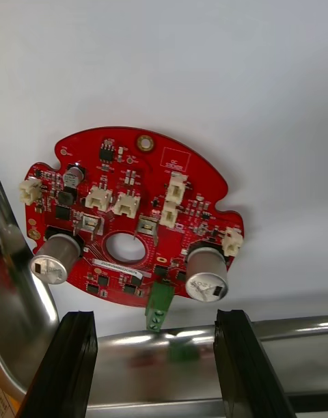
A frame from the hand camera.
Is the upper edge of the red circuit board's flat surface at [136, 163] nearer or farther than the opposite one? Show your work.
Normal (right, down, forward): x=-0.10, y=0.53, z=-0.84
Result: nearer
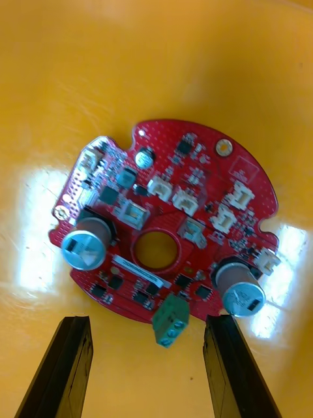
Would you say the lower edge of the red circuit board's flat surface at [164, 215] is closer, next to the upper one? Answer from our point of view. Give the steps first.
Normal (right, down, forward): x=-0.01, y=0.32, z=-0.95
Result: no
